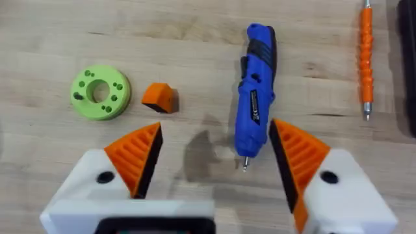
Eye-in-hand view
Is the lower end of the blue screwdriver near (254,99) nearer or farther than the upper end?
nearer
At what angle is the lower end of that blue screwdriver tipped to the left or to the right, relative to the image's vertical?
8° left
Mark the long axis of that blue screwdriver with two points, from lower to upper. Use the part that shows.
(244,171) and (266,24)
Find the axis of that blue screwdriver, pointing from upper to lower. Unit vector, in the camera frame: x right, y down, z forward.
(-0.18, 0.97, -0.17)
